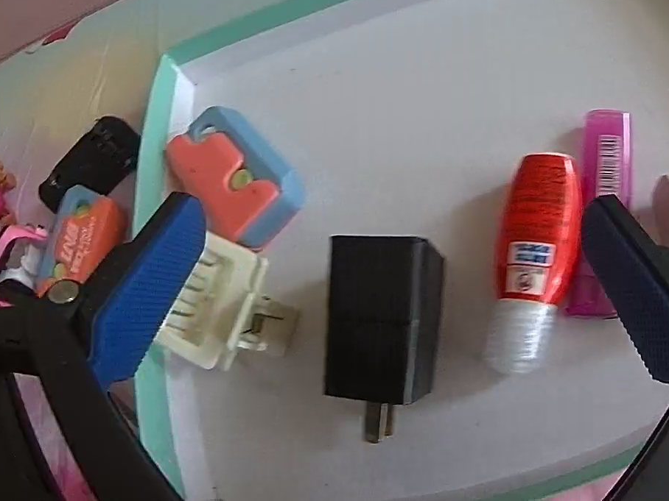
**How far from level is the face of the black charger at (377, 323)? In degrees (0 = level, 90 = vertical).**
9 degrees.

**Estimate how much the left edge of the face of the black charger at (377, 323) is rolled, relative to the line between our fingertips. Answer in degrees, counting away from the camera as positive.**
14

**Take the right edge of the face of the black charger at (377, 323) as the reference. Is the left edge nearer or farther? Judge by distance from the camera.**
Farther.

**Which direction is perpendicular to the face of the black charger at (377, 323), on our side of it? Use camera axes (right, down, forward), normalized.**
x=-0.34, y=-0.11, z=-0.93

